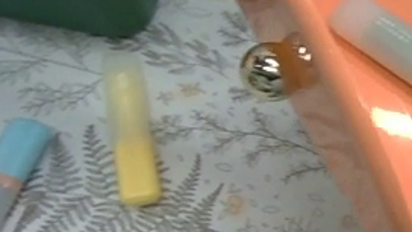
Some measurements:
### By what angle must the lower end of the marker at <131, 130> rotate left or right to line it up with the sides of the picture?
Turn it 7° left

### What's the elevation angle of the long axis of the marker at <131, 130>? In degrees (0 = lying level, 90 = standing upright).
2°

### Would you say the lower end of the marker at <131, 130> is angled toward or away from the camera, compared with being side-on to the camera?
Toward the camera

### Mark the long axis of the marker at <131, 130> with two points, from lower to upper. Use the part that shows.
<140, 205> and <121, 53>

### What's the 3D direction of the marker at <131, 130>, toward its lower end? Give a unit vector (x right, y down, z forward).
(0.12, 0.83, -0.54)

